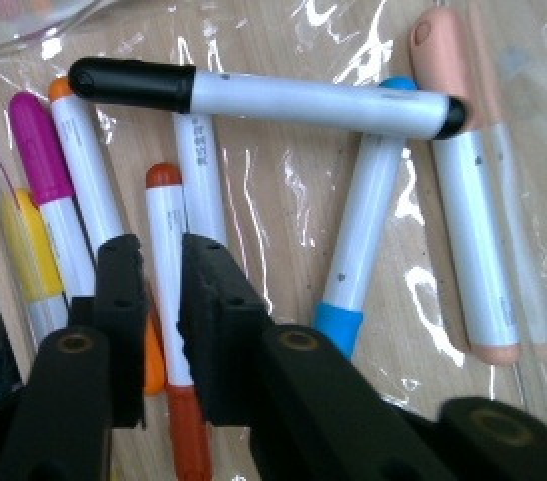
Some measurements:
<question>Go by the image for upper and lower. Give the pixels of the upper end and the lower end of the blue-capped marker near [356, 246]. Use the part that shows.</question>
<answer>[386, 136] and [328, 351]</answer>
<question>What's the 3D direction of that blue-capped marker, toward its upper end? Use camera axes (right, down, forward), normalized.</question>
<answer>[0.24, -0.97, 0.03]</answer>
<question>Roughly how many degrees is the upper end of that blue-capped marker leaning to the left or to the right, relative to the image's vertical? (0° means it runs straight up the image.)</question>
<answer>Right by 15°</answer>
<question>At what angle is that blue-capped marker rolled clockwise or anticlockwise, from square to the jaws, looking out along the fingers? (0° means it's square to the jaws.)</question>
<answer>Clockwise by 14°</answer>
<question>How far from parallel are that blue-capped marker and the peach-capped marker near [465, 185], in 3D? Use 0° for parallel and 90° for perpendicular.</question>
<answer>26°</answer>
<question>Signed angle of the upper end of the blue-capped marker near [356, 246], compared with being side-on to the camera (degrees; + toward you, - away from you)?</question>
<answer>-3</answer>
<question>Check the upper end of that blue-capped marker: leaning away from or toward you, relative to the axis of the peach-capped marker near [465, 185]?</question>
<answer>Away</answer>
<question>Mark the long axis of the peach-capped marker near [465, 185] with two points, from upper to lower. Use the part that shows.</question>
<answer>[436, 6] and [496, 363]</answer>
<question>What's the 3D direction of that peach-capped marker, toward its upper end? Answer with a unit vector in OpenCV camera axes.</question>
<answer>[-0.18, -0.97, -0.13]</answer>
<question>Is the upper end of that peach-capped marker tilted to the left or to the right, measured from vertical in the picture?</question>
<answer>Left</answer>
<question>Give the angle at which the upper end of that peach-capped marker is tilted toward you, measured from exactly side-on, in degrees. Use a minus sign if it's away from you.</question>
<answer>5</answer>
